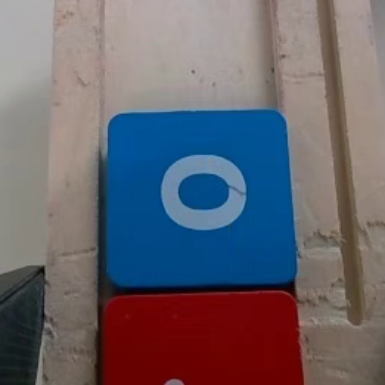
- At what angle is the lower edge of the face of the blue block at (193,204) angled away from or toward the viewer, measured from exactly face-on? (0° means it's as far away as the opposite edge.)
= toward by 24°
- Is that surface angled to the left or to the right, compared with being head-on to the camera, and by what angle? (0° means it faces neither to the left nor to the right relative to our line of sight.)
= left by 1°
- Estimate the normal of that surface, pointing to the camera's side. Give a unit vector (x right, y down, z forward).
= x=-0.01, y=-0.42, z=-0.91
